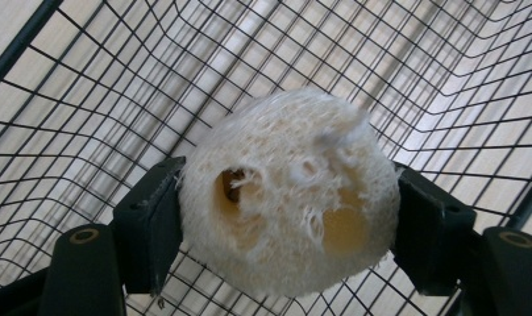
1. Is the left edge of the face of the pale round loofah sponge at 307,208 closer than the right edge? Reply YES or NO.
YES
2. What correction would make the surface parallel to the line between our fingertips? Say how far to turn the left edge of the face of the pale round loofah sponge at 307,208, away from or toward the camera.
Turn it away from the camera by 2 deg
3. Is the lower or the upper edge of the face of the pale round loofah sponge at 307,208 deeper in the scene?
The lower edge
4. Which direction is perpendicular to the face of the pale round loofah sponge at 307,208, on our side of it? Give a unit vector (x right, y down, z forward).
(0.07, 0.15, -0.99)
